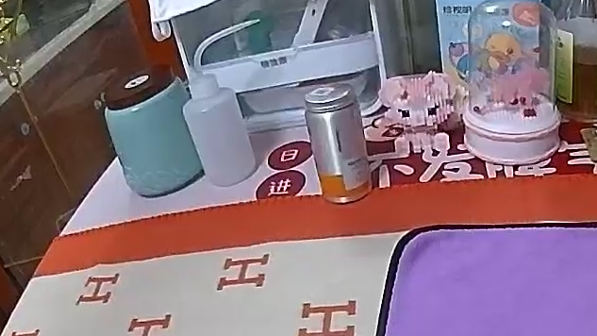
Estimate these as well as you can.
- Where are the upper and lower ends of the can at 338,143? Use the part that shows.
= 328,84 and 348,202
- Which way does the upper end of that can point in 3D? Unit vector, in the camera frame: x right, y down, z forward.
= (-0.21, -0.90, -0.39)
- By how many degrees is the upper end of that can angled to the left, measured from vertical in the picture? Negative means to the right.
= 10
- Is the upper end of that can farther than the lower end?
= Nope
